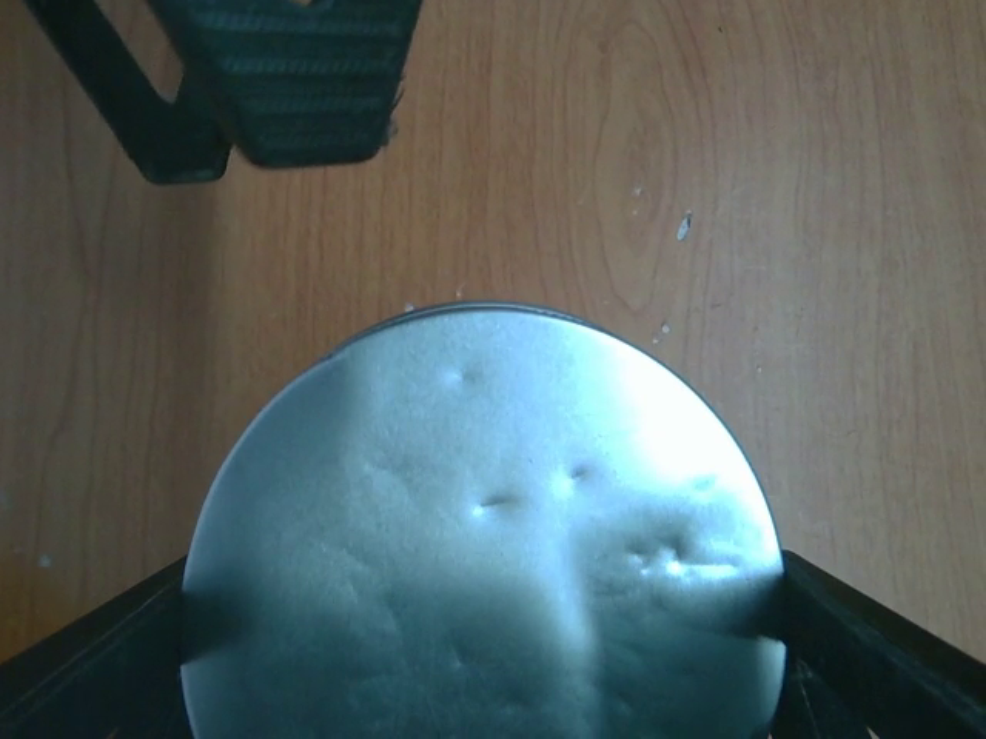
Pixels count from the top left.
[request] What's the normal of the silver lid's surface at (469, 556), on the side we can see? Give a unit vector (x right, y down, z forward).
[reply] x=0.03, y=-0.09, z=-1.00
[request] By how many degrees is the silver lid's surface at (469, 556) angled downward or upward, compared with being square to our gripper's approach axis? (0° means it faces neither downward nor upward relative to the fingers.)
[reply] upward by 30 degrees
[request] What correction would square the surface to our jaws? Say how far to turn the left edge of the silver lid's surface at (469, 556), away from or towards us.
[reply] turn it away from us by 1 degree
